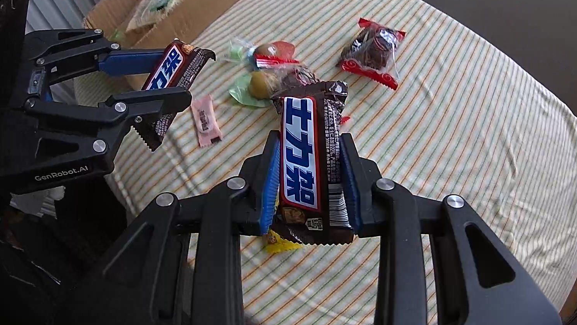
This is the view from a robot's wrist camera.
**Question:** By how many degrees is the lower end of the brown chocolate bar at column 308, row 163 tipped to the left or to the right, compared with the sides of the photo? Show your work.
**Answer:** Ends: lower column 310, row 244; upper column 306, row 81
Result: right by 1 degree

